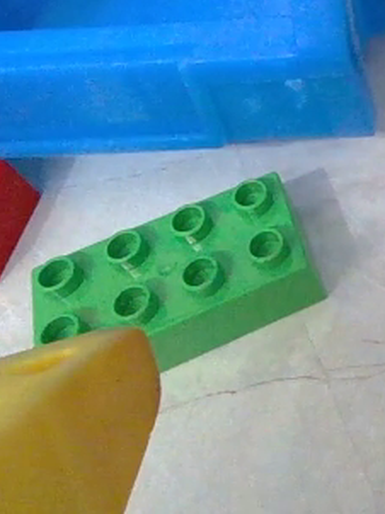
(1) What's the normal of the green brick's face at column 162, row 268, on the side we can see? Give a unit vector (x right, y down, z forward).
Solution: (-0.36, -0.48, -0.80)
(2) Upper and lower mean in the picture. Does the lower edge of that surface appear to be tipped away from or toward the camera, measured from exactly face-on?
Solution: Toward
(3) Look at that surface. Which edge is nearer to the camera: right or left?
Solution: Right
